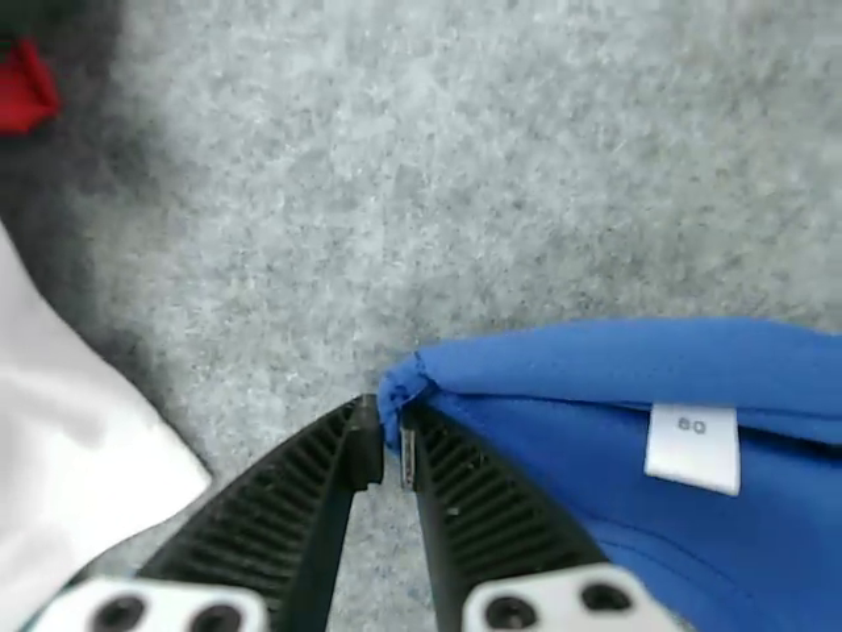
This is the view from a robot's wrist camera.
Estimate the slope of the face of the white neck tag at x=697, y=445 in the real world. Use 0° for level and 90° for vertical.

27 deg

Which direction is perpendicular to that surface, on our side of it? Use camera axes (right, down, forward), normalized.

(-0.21, -0.27, -0.94)

